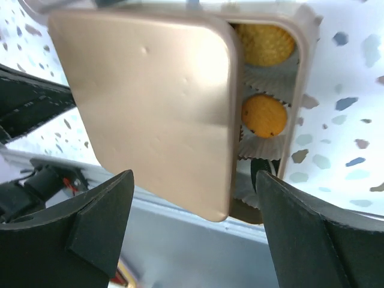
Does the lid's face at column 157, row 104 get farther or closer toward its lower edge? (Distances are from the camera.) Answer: Farther
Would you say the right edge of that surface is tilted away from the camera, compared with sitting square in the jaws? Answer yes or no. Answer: No
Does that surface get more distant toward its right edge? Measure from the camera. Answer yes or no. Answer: No
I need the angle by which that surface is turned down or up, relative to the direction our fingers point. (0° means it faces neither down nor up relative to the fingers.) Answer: 13 degrees up
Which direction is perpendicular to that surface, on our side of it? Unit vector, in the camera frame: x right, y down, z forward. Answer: (-0.53, 0.51, -0.68)
